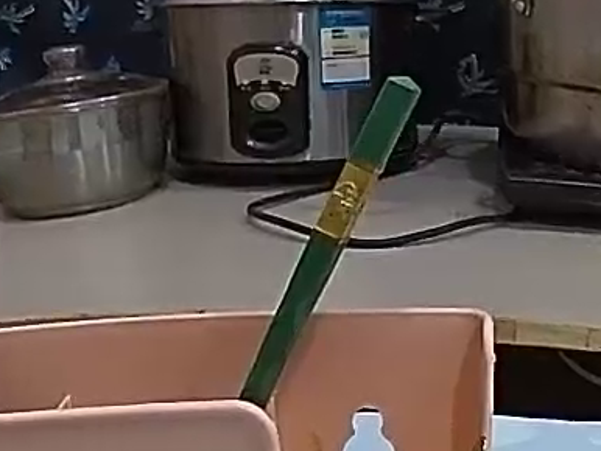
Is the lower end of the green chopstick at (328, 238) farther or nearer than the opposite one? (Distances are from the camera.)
Farther.
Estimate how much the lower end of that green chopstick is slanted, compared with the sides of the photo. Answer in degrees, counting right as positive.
-26
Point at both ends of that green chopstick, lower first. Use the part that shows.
(251, 403) and (408, 77)
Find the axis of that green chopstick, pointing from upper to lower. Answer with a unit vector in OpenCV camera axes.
x=-0.39, y=0.88, z=0.27
